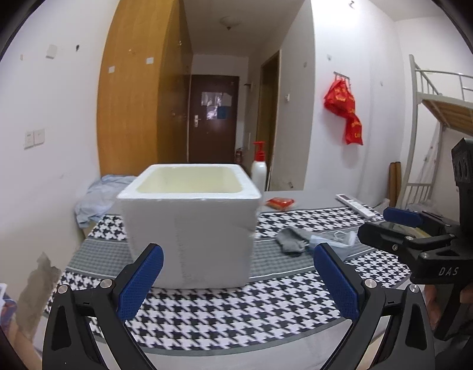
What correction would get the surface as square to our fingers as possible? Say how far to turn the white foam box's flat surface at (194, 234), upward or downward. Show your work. Normal (right, down, forward): [0.17, 0.34, -0.93]
Fingers: [0.00, -0.23, 0.97]
Result: turn it upward by 7°
